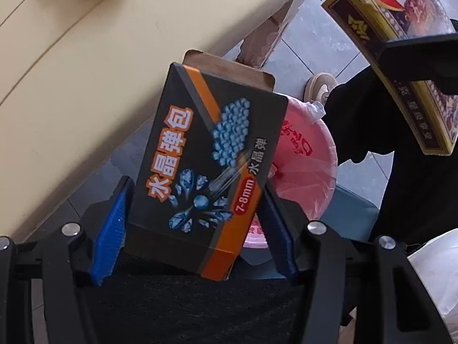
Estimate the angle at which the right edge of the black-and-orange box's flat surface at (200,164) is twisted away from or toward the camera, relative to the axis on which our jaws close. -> 3° toward
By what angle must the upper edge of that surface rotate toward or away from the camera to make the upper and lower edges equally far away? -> turn it 8° away from the camera
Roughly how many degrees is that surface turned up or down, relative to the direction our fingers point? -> 18° up
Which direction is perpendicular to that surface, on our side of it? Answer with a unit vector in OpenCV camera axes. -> x=0.10, y=0.17, z=-0.98
